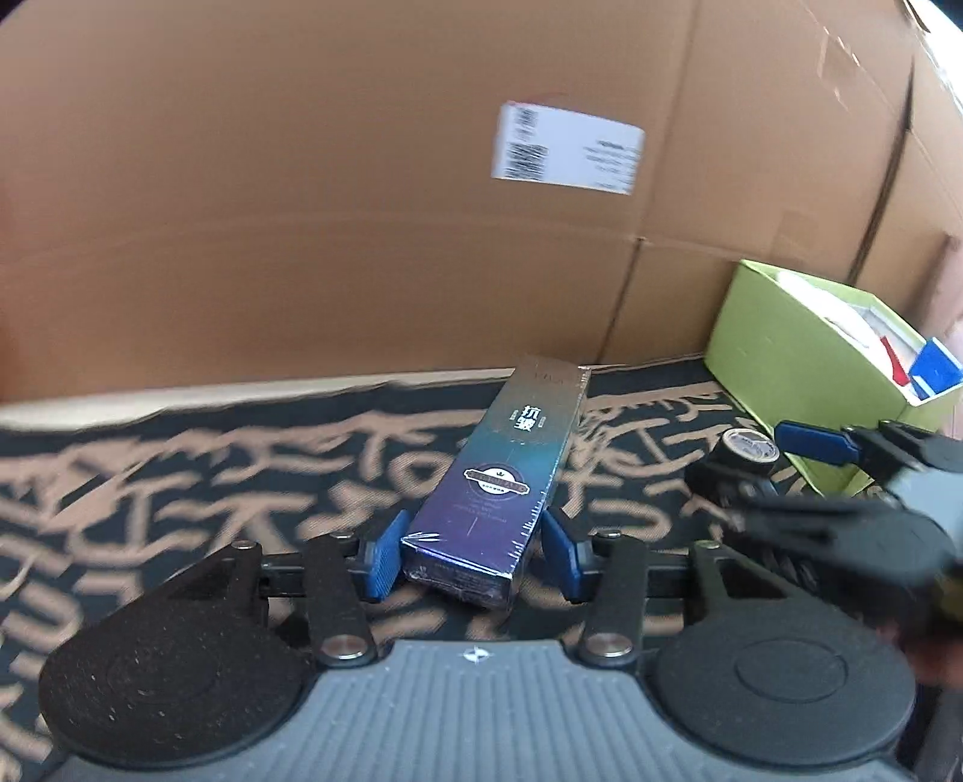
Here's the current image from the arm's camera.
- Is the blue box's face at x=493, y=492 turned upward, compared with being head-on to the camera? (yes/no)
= Yes
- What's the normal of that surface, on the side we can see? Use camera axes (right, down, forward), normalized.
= x=0.11, y=-0.83, z=-0.54
